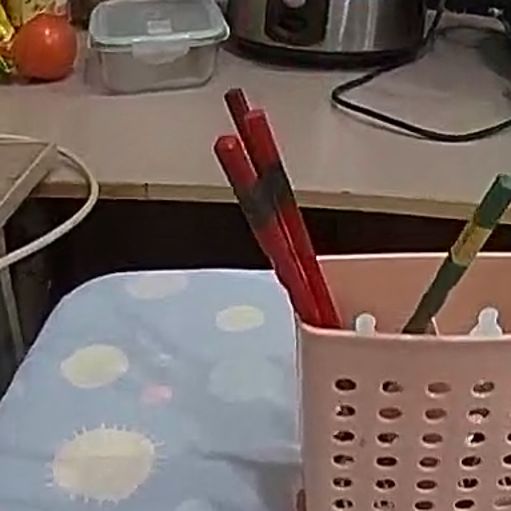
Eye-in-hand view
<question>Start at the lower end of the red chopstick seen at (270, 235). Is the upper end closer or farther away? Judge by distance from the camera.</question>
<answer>closer</answer>
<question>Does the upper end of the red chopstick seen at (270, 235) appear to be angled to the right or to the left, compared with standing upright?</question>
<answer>left</answer>
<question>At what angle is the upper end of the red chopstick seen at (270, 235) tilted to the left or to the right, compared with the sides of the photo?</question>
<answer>25 deg left</answer>
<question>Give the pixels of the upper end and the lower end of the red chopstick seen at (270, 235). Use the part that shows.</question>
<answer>(223, 134) and (318, 336)</answer>
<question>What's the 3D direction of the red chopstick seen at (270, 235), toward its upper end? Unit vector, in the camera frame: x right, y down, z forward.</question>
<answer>[-0.32, -0.63, -0.71]</answer>
